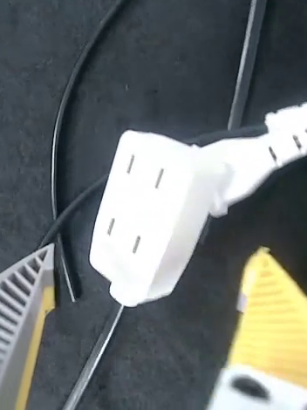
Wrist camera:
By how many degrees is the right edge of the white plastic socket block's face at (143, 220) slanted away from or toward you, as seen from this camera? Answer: 31 degrees toward me
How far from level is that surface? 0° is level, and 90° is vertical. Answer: 26 degrees
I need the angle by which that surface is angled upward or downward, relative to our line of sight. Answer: 5 degrees downward
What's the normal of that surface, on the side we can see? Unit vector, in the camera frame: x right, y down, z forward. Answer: x=-0.50, y=0.04, z=-0.87
